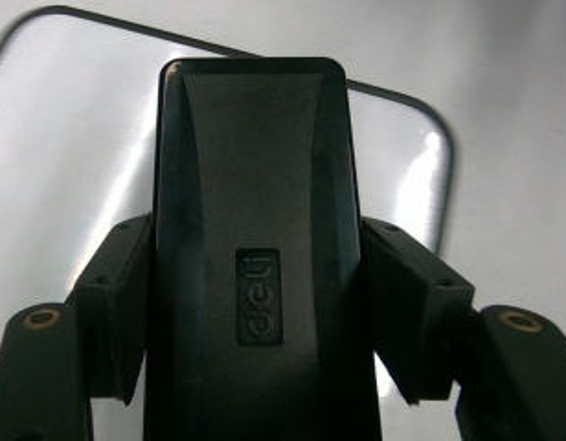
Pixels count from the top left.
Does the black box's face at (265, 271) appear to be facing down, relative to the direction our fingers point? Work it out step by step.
Normal (right, down, forward): (0.17, -0.25, -0.95)
Fingers: (-0.15, -0.30, 0.94)
Result: no
